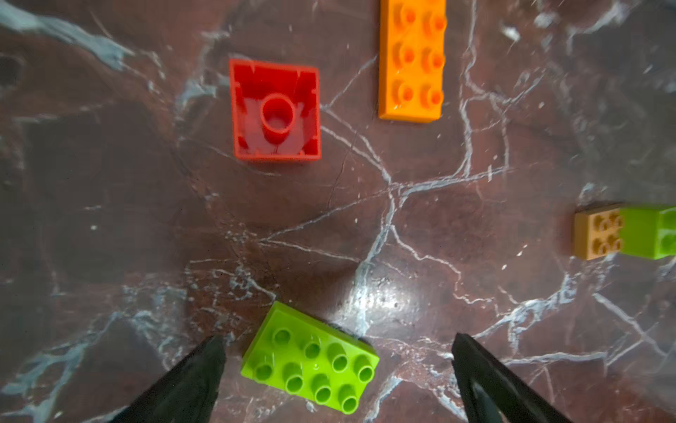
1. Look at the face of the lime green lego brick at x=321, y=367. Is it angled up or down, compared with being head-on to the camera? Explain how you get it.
Normal (right, down, forward): (0.31, 0.07, -0.95)
Result: down
